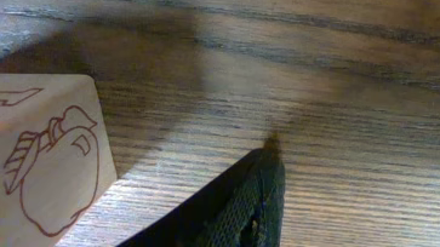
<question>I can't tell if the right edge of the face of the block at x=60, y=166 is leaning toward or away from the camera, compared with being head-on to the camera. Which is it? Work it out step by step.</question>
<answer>Normal (right, down, forward): [0.93, 0.03, -0.38]
Result: Away.</answer>
